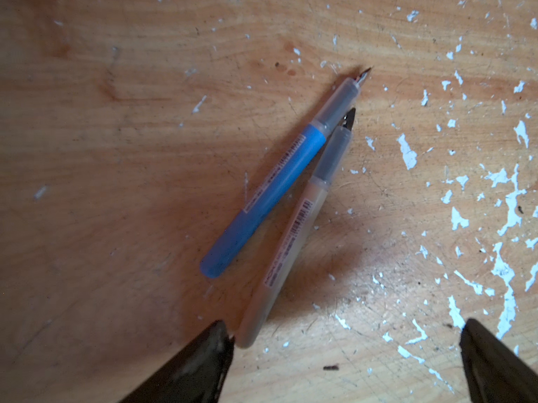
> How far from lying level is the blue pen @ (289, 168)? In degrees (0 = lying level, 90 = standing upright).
1°.
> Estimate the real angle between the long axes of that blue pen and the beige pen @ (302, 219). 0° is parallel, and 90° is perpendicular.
11°.
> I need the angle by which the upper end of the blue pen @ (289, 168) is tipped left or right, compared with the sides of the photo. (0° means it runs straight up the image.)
Right by 38°.
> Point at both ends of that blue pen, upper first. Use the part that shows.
(369, 66) and (205, 275)
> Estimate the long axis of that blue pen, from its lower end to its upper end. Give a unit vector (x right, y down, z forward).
[0.62, -0.78, -0.06]
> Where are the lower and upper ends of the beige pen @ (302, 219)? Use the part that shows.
(240, 347) and (356, 109)
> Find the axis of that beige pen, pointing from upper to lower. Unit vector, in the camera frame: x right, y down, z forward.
[-0.45, 0.89, 0.05]
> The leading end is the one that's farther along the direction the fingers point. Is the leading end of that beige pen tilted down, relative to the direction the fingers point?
Nope.
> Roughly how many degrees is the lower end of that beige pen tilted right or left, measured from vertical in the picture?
Left by 26°.
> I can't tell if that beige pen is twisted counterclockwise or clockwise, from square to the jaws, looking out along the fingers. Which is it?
Clockwise.
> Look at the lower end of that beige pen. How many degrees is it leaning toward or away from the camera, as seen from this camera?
Away by 4°.
